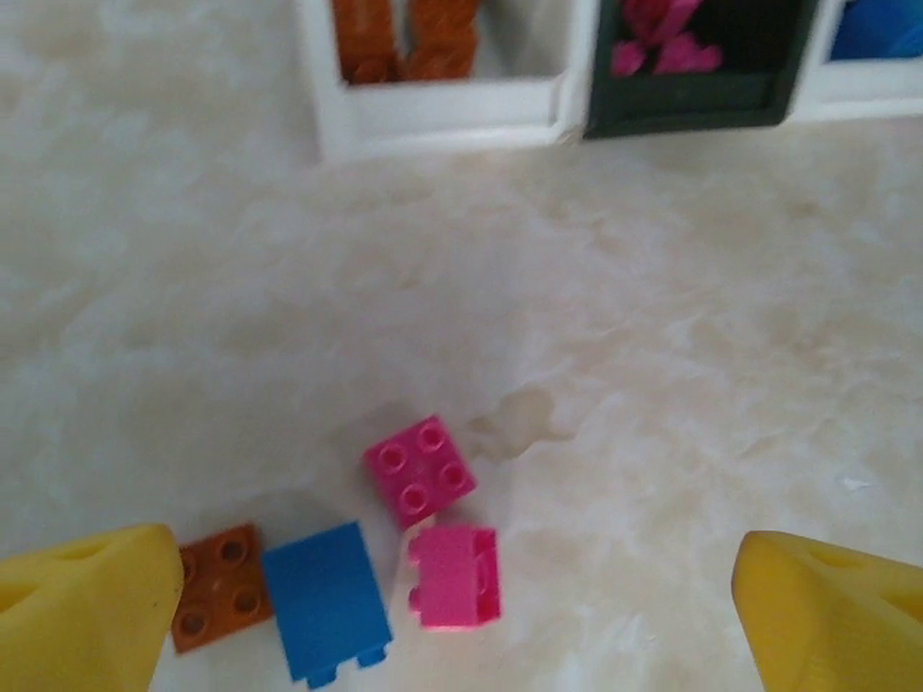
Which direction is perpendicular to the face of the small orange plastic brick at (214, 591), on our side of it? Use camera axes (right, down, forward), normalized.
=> [0.23, -0.34, -0.91]
